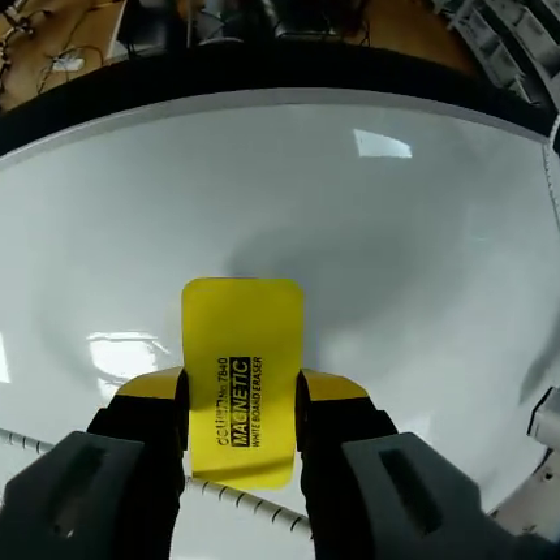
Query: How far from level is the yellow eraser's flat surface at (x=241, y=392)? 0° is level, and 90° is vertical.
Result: 1 degree
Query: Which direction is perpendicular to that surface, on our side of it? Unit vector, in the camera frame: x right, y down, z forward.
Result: [0.16, 0.01, -0.99]
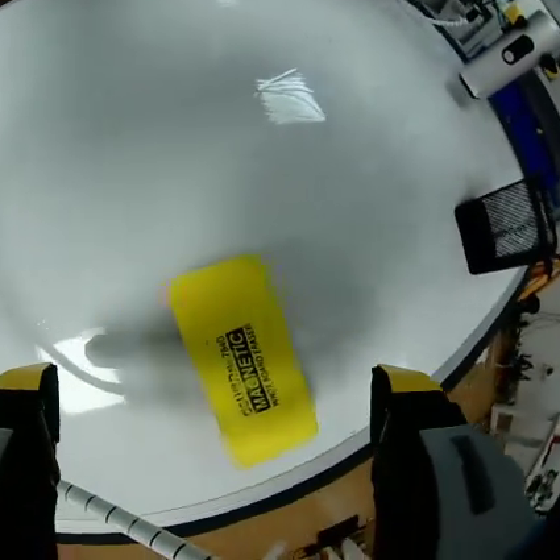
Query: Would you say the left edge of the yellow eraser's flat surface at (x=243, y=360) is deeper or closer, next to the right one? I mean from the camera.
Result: Closer
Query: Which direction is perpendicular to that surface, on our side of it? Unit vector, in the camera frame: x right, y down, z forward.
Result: [0.35, -0.10, -0.93]
